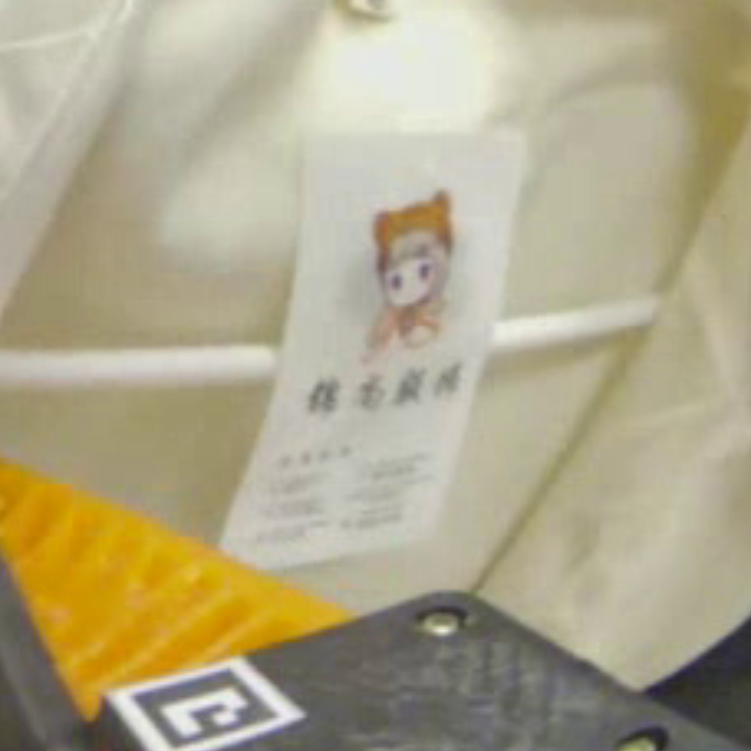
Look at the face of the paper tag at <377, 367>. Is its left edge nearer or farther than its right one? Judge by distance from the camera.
Nearer
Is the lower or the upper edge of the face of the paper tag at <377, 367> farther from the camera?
Lower
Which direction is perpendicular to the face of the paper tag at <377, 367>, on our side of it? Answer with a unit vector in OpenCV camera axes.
(0.67, 0.26, -0.69)
